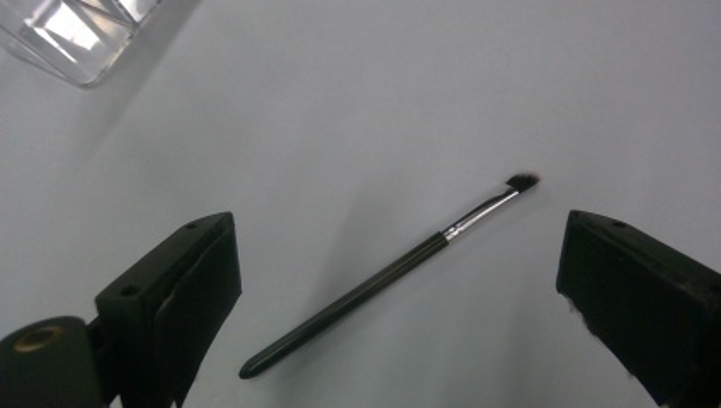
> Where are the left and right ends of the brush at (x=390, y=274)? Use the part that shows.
(x=240, y=376) and (x=535, y=174)
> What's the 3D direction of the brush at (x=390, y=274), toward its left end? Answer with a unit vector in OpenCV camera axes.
[-0.83, 0.53, -0.16]
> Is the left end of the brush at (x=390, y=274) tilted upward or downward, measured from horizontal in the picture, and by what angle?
down by 34 degrees
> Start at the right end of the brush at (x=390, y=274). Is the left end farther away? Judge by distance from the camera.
nope
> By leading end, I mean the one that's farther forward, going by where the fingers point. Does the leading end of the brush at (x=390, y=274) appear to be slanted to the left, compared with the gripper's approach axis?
nope
